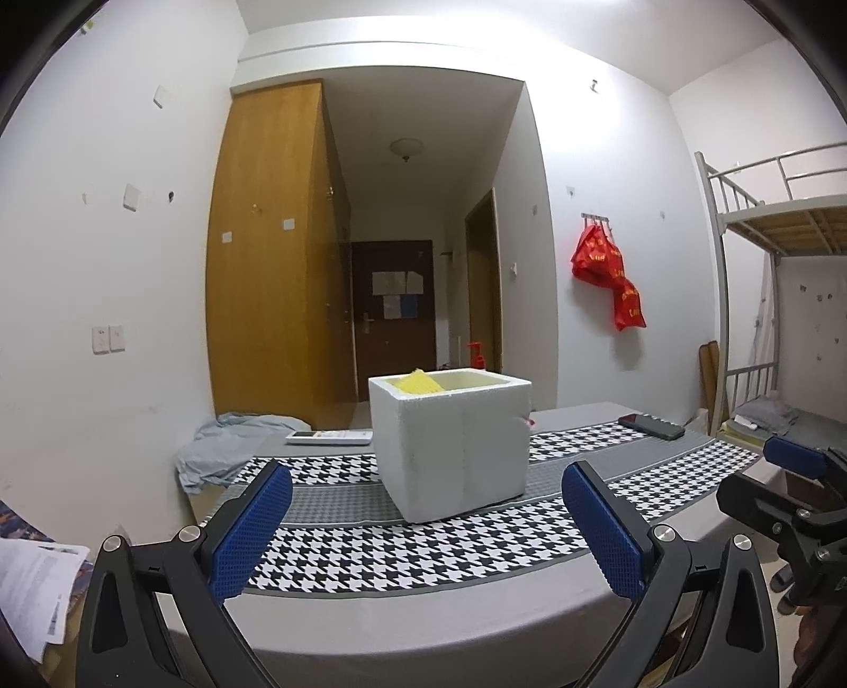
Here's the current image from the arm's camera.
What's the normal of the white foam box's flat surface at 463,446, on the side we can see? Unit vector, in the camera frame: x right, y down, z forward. (0.36, 0.04, -0.93)
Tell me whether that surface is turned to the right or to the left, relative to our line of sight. right
